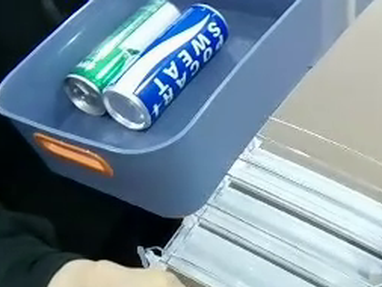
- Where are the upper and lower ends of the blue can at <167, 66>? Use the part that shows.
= <220, 15> and <116, 120>
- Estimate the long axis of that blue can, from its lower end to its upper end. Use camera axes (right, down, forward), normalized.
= x=0.55, y=-0.68, z=0.48
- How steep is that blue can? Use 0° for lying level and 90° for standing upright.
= 2°
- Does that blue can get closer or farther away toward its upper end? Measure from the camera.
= farther away
